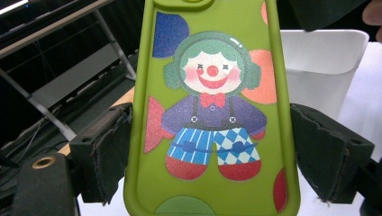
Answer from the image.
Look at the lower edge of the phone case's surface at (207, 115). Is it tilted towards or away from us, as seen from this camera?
towards us
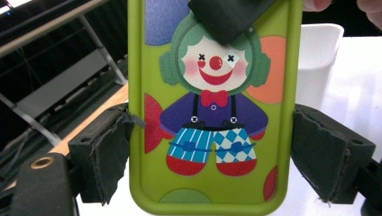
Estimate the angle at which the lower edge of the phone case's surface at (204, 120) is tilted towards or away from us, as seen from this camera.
11 degrees away from us
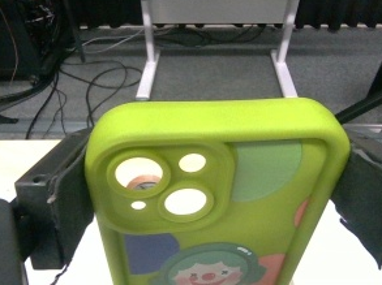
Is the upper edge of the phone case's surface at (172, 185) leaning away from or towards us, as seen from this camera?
towards us
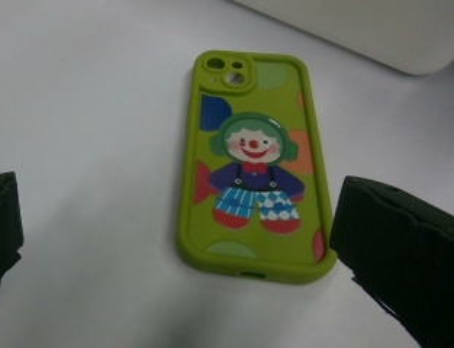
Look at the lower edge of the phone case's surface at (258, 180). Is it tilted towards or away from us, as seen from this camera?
towards us
